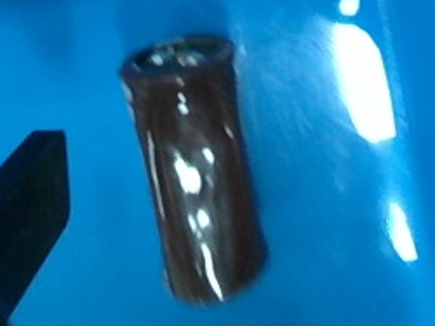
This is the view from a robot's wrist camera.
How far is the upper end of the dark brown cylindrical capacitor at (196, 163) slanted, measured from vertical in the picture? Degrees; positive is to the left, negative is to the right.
12
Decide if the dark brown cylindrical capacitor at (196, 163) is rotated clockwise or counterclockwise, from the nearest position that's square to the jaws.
CCW.
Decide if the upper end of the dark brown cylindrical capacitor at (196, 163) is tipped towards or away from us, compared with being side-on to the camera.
Towards.
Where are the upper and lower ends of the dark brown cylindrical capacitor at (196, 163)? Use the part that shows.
(171, 40) and (224, 299)
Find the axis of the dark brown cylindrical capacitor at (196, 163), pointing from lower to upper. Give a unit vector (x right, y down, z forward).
[-0.20, -0.87, -0.45]
